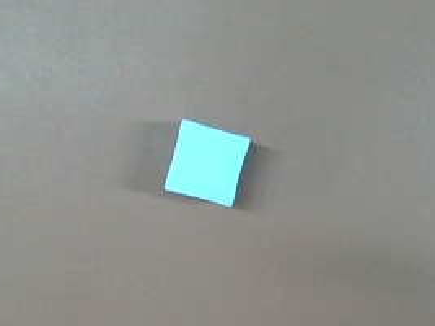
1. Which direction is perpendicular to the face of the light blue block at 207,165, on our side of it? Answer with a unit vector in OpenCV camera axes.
x=0.02, y=0.02, z=-1.00
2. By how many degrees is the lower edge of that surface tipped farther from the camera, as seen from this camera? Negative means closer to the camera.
1
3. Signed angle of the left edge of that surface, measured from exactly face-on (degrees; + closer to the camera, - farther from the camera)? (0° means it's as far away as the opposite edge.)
1
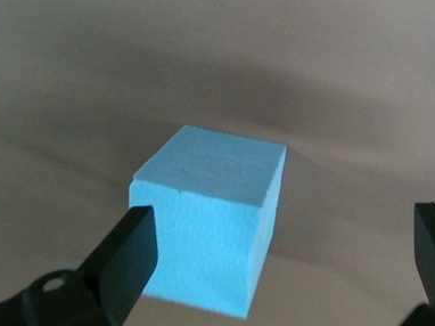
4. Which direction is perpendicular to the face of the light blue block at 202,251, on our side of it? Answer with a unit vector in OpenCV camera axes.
x=-0.28, y=0.39, z=-0.87
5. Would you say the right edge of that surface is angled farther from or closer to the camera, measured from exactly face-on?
closer
